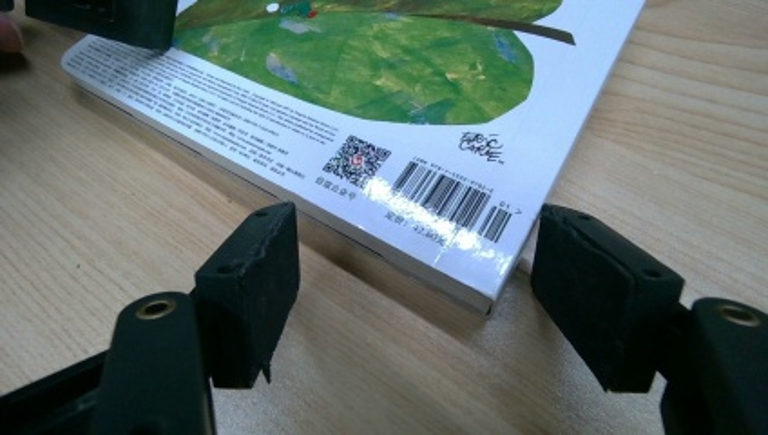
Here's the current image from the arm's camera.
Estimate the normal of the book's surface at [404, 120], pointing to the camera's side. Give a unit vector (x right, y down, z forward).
(-0.09, -0.46, -0.88)
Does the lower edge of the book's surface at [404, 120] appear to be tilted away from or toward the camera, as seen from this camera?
Toward
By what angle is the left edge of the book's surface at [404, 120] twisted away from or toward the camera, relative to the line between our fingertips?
Away by 6°
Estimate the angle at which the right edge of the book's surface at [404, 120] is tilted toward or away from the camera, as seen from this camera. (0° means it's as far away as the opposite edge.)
Toward by 4°
